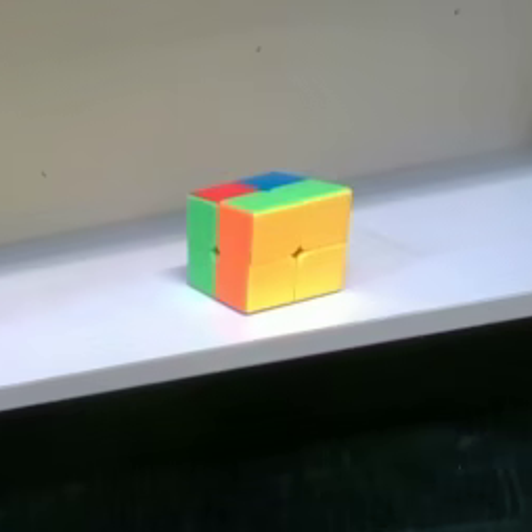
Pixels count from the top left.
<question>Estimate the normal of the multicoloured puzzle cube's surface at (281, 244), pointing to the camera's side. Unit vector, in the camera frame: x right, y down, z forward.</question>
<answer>x=0.51, y=0.36, z=-0.78</answer>
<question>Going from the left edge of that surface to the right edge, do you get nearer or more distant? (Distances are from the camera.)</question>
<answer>More distant.</answer>
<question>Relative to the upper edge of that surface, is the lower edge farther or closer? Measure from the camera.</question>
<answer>Farther.</answer>
